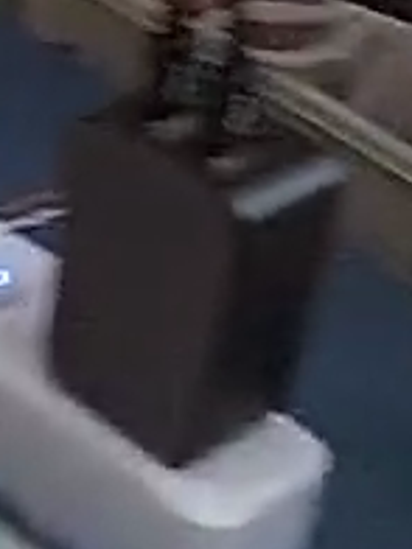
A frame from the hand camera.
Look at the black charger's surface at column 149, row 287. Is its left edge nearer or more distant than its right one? More distant
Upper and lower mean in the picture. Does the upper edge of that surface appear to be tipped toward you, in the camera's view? Yes
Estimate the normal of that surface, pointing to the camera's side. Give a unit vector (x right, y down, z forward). (-0.54, 0.33, -0.77)
